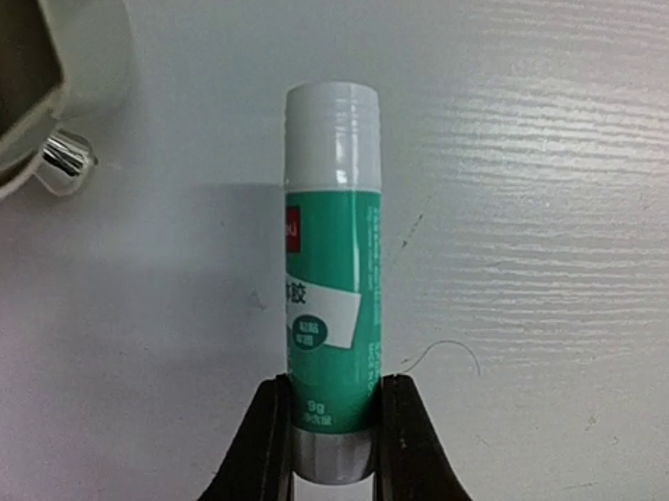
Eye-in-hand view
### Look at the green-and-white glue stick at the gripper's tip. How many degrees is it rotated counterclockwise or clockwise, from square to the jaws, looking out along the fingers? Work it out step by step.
Ends: upper <331, 83>; lower <336, 483>
Axis, lower to upper (right, down, forward): x=-0.01, y=-1.00, z=-0.08
Fingers: x=0.00, y=-0.59, z=0.80
Result: 1 degree counterclockwise

